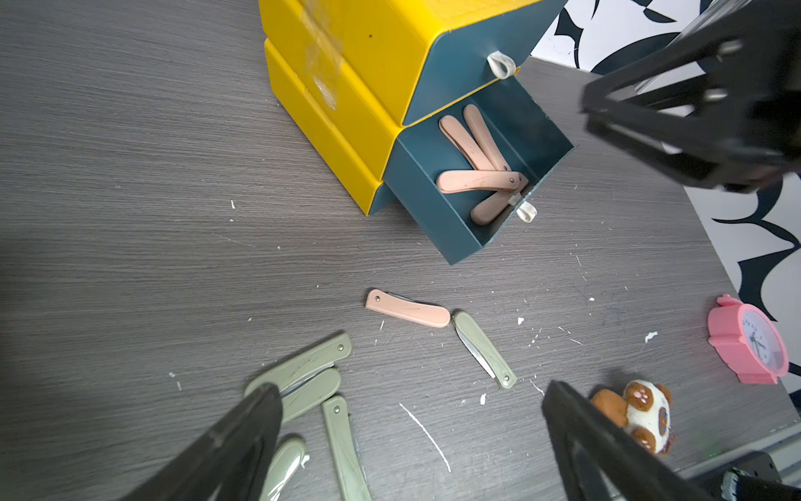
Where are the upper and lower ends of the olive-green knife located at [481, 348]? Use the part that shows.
[455, 313] and [511, 387]
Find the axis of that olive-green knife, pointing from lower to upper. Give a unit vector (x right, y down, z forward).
(-0.63, -0.78, 0.07)
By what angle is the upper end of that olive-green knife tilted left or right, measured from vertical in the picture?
37 degrees left.
